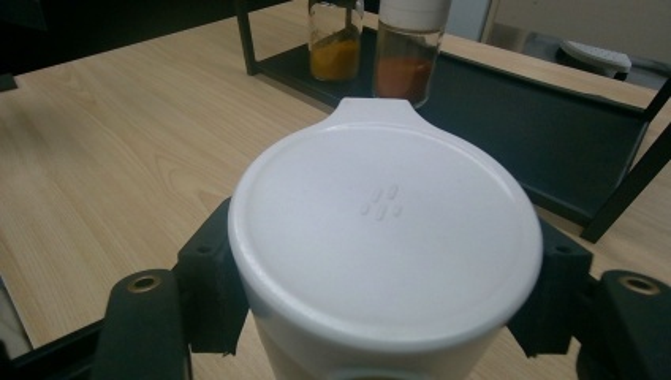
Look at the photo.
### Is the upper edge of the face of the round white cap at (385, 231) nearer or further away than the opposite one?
Further away

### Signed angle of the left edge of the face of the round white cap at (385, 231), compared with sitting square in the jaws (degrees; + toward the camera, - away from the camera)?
-1

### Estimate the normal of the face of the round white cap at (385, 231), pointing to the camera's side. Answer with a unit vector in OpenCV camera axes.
(0.00, -0.70, -0.71)

